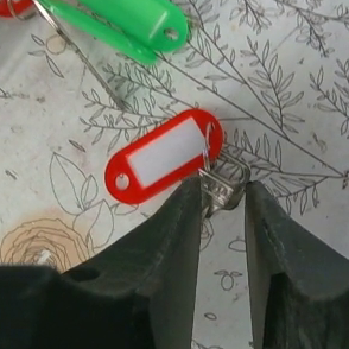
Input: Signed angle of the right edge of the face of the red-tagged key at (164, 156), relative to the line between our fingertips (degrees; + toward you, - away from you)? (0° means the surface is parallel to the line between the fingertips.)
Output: 6
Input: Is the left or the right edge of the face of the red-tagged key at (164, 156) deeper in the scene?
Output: The left edge.
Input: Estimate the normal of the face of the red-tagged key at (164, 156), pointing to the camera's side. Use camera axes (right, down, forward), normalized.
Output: [-0.22, -0.09, -0.97]
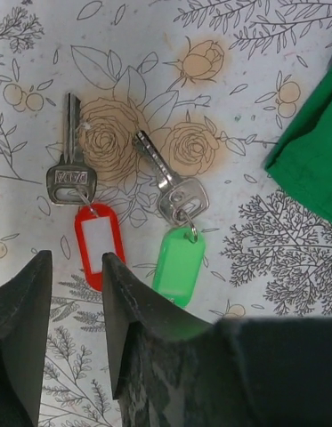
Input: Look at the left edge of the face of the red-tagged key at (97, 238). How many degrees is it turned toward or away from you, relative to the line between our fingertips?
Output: 1 degree toward me.
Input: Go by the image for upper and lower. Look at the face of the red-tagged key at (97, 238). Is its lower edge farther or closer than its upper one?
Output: Farther.
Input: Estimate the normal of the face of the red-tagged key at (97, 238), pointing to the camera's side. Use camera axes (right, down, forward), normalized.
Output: [0.25, 0.24, -0.94]
